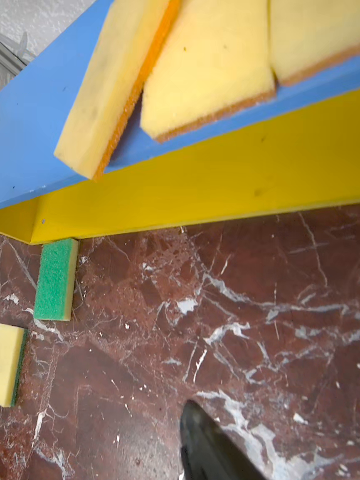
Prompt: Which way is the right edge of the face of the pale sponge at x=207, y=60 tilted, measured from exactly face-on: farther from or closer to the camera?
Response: closer to the camera

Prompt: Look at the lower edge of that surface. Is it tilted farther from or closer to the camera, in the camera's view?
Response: closer to the camera

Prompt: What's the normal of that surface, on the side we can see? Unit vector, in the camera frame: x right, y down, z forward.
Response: x=-0.44, y=-0.26, z=-0.86

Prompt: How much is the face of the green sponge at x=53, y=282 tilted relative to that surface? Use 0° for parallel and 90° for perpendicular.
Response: 3°

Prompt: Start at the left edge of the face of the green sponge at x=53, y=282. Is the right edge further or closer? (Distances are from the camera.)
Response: closer

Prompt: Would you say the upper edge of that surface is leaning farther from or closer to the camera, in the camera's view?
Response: farther from the camera

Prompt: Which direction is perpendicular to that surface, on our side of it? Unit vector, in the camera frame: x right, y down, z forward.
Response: x=-0.43, y=-0.30, z=-0.85

